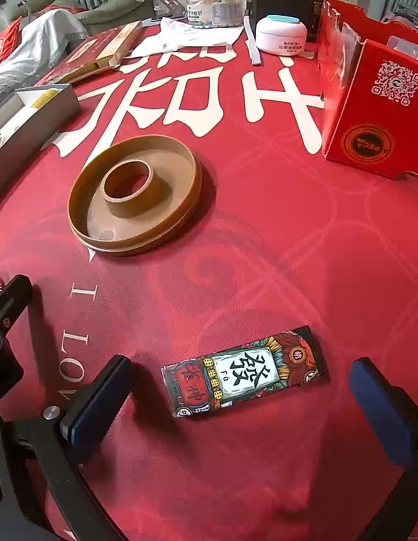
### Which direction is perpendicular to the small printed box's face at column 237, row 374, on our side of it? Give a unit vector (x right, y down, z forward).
x=-0.12, y=-0.35, z=-0.93

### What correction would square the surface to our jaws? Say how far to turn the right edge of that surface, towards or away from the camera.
0 deg.

